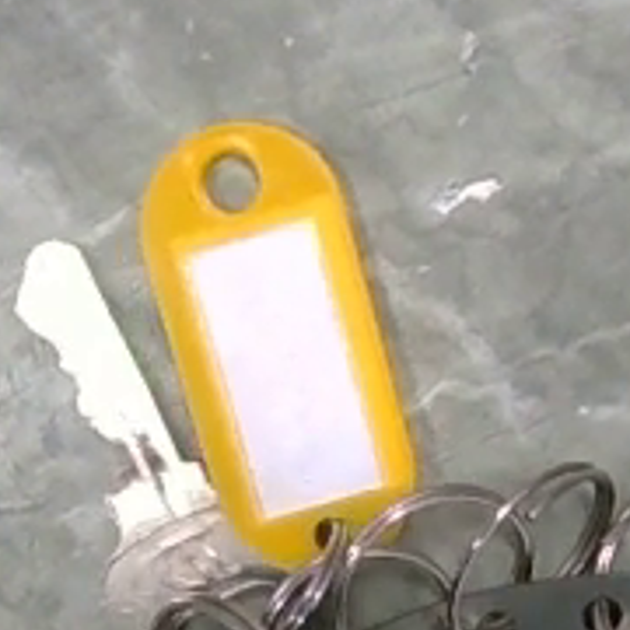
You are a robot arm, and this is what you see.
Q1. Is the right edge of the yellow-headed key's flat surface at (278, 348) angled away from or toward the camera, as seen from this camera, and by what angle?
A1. 7° toward the camera.

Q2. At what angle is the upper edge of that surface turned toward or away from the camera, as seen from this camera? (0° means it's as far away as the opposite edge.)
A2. 5° toward the camera.

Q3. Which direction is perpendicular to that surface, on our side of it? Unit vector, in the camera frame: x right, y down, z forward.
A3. (-0.09, 0.05, -0.99)

